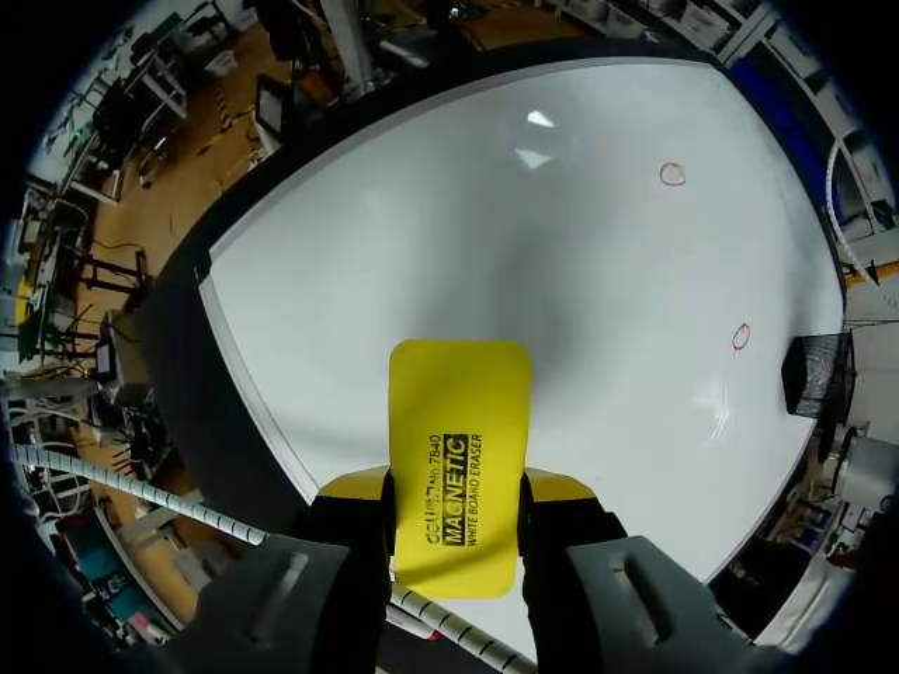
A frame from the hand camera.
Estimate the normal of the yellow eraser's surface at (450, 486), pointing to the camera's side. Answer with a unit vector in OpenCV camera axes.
x=-0.01, y=-0.14, z=-0.99

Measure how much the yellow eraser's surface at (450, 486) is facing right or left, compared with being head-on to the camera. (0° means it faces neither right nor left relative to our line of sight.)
1 degree left

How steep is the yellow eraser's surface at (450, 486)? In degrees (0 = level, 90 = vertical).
5 degrees

